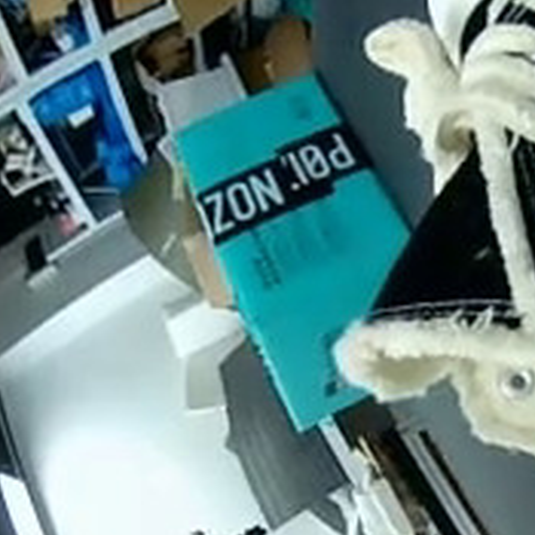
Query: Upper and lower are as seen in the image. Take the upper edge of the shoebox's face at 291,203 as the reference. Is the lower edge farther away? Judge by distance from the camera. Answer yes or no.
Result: No
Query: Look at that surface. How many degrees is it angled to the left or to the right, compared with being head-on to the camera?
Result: To the left by 6 deg
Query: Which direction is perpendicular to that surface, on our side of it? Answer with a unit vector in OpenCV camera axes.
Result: (-0.14, -0.48, -0.87)
